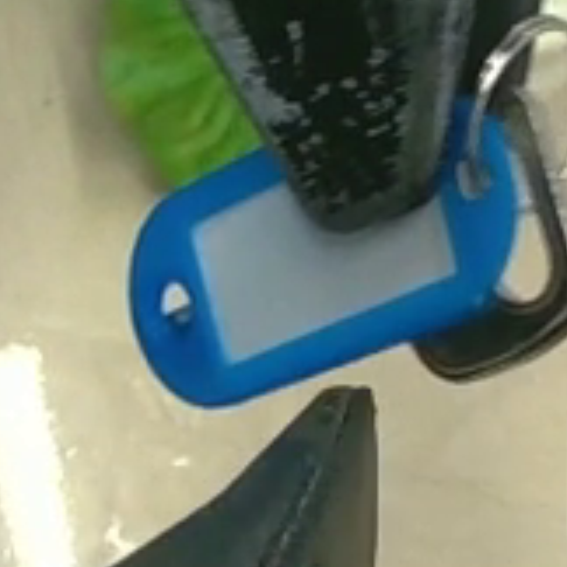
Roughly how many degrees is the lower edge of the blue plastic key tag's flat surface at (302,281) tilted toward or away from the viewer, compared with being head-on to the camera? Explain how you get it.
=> Normal (right, down, forward): x=-0.65, y=0.05, z=-0.76
Result: 4° away
